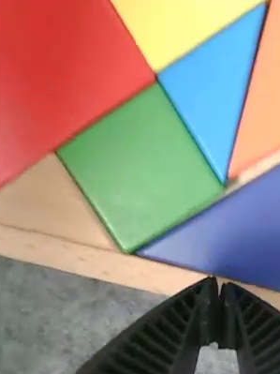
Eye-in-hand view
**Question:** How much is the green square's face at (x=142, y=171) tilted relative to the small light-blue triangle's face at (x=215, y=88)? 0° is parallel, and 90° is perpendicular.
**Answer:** 1°

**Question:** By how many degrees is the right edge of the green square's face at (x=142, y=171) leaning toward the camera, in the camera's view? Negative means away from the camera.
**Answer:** 19

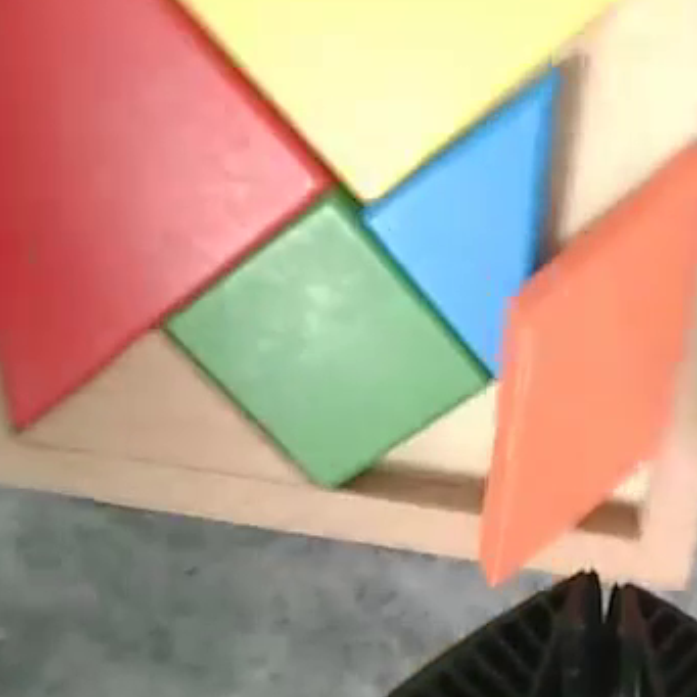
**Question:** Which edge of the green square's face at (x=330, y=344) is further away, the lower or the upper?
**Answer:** lower

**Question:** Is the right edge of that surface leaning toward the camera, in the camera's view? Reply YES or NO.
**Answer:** YES

